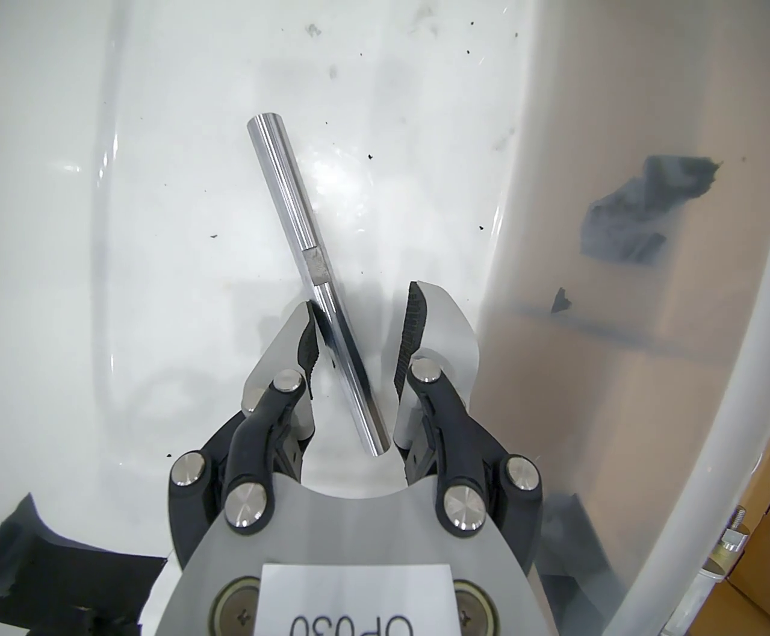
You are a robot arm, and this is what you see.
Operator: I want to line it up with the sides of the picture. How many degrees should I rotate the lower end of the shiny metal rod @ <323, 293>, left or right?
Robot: Turn it left by 19 degrees.
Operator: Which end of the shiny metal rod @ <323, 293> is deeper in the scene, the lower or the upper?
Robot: Lower.
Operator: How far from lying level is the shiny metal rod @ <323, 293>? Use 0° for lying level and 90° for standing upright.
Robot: 2 degrees.
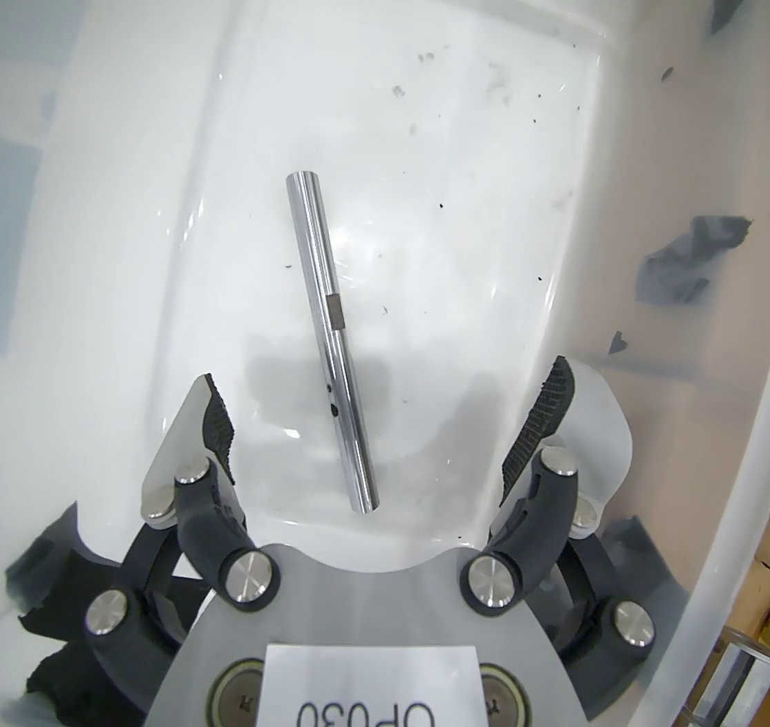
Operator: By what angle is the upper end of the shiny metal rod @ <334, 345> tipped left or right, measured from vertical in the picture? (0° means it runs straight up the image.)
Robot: Left by 11 degrees.
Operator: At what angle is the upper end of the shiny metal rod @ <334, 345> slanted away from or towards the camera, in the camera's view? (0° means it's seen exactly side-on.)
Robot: Towards by 4 degrees.
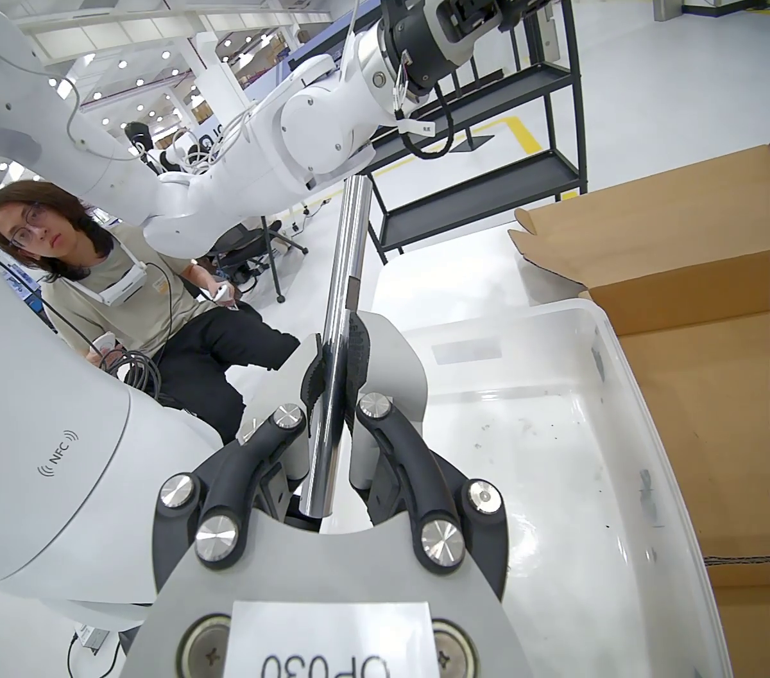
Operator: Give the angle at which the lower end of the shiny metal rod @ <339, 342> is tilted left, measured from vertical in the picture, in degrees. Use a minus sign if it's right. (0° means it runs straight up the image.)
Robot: 7
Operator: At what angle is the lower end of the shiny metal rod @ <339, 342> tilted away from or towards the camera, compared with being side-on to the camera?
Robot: Towards by 3 degrees.
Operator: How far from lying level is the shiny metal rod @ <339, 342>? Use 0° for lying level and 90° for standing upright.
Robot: 32 degrees.
